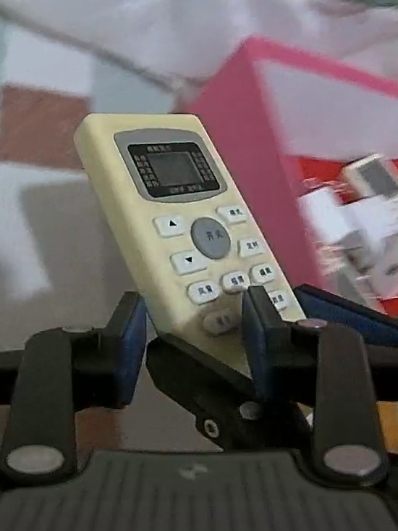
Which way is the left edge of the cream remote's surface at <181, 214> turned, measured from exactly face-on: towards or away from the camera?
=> Towards.
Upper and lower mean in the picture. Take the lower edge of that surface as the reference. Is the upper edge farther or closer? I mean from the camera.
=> Farther.
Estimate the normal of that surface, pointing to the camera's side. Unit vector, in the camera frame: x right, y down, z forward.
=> (0.46, -0.44, -0.77)
